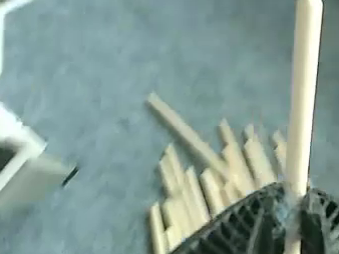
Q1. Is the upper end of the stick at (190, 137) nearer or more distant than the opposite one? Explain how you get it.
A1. Ends: upper (149, 95); lower (229, 178)
Axis, lower to upper (right, down, forward): (-0.58, -0.64, 0.51)
Result: More distant.

